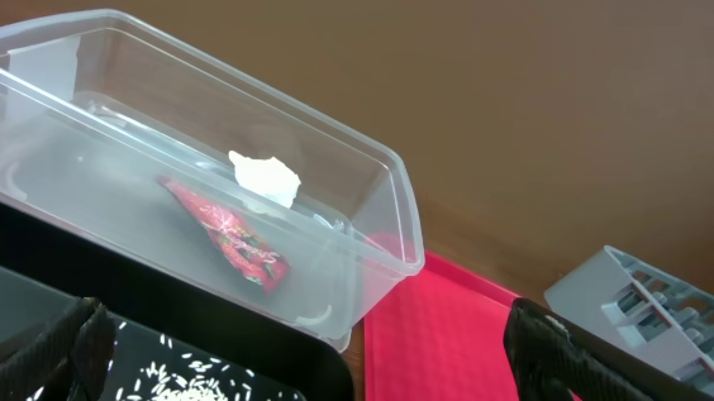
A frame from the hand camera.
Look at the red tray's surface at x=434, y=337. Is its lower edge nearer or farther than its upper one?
nearer
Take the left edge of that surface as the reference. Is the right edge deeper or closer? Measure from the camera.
deeper
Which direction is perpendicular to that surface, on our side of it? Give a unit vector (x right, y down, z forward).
[0.48, -0.75, -0.45]
